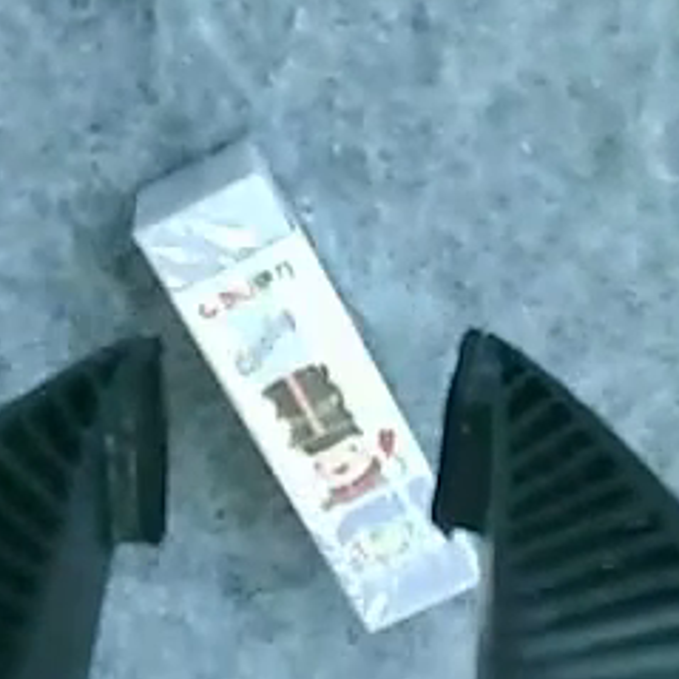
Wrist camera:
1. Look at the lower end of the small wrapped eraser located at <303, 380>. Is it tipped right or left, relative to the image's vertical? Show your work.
Ends: lower <425, 614>; upper <190, 163>
Result: right
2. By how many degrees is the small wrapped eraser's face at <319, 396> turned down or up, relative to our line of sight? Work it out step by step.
Normal (right, down, forward): (0.14, 0.43, -0.89)
Result: 28 degrees down
